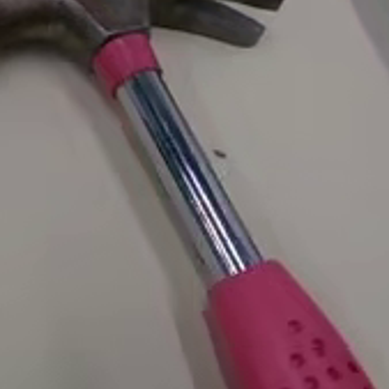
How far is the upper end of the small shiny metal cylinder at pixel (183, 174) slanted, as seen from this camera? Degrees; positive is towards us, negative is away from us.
-18
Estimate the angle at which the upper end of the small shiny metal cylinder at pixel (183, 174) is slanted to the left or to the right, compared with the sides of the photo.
27 deg left.
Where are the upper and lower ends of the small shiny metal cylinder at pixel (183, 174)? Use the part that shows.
(133, 76) and (235, 274)
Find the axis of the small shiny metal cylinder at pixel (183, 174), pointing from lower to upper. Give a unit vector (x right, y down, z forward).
[-0.44, -0.85, 0.28]
